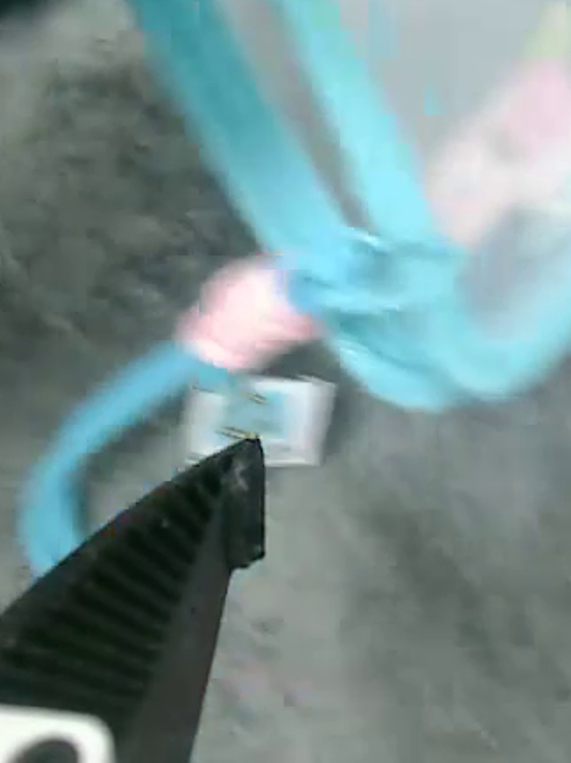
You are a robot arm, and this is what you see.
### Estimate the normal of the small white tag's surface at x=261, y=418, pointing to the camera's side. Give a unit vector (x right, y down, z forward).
[0.14, 0.03, -0.99]

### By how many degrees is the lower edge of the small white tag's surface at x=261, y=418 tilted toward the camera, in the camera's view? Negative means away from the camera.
-5

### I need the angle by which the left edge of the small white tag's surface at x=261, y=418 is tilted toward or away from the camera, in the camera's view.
Toward by 6 degrees

